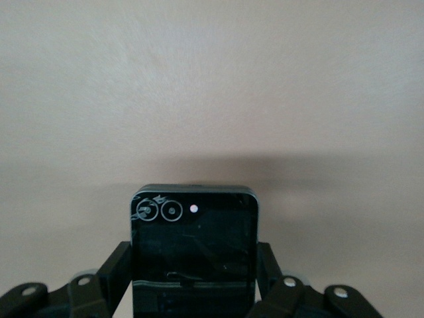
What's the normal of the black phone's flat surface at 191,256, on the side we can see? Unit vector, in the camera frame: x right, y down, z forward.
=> x=0.03, y=0.09, z=-1.00
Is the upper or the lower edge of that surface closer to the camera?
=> upper
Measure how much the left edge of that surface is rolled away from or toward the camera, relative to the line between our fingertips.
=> 2 degrees toward
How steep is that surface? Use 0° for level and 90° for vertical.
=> 3 degrees
